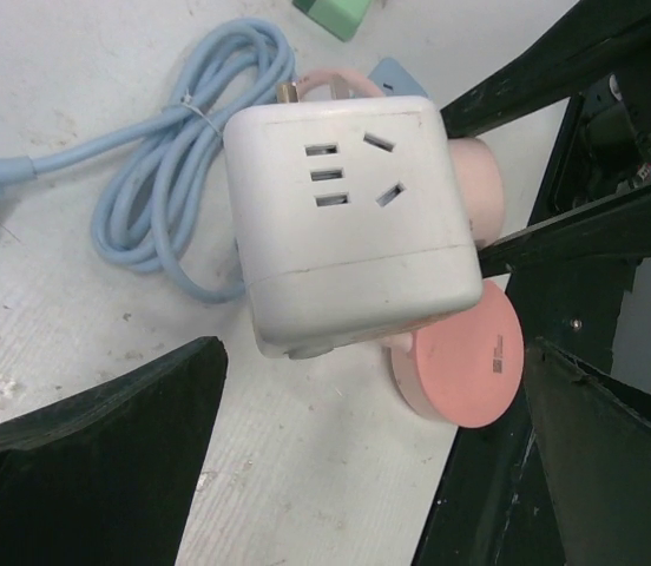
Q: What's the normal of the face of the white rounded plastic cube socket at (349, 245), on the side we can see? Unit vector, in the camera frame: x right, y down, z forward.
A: (0.14, -0.20, -0.97)
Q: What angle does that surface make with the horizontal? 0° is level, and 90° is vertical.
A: 15°.
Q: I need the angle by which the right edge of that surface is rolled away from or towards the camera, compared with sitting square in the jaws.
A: 16° away from the camera.
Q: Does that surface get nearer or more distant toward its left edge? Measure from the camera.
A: Nearer.
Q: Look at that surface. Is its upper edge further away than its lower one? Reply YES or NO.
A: YES
